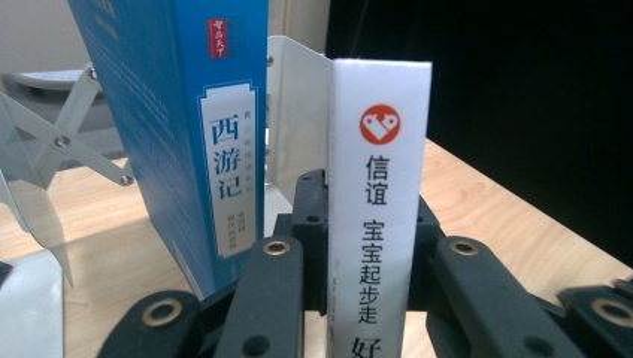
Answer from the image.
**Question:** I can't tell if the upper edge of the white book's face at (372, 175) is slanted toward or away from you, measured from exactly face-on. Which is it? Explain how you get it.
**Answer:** Normal (right, down, forward): x=-0.05, y=0.32, z=-0.95
Result: toward

